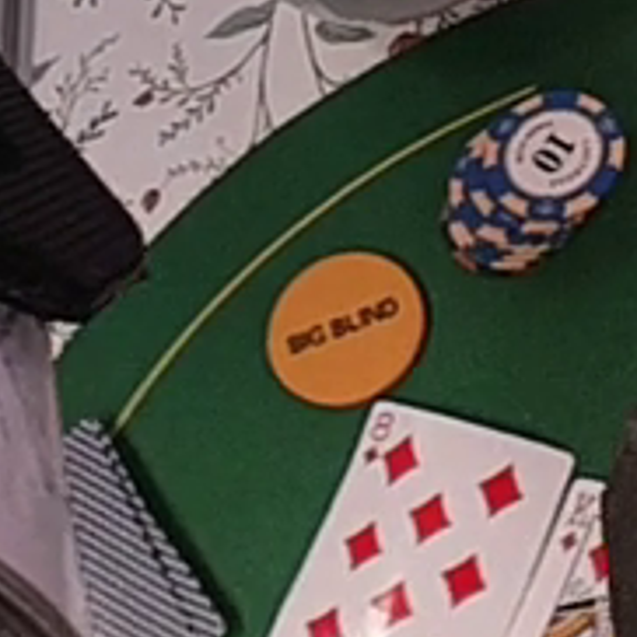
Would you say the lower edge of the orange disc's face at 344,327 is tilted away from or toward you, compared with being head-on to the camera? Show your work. Normal (right, down, forward): (-0.35, -0.35, -0.87)
Result: toward
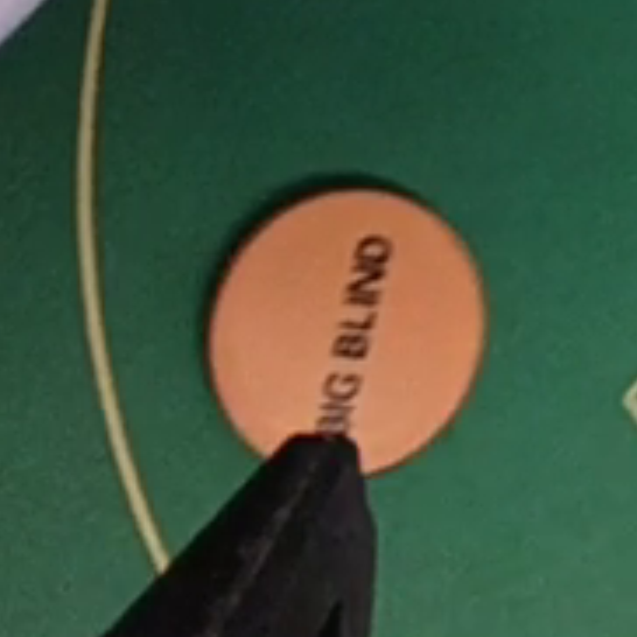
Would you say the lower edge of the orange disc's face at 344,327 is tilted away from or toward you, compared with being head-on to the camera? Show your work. Normal (right, down, forward): (0.40, 0.25, -0.88)
Result: away
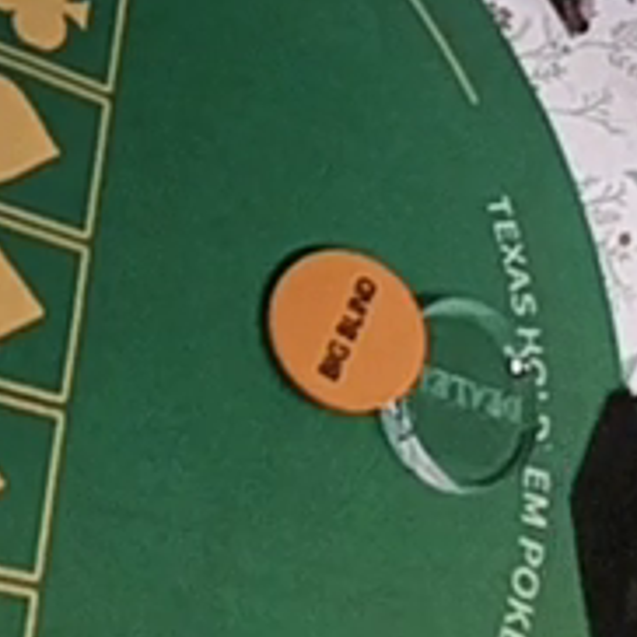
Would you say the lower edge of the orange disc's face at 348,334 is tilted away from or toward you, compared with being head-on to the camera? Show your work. Normal (right, down, forward): (0.57, -0.28, -0.77)
Result: toward
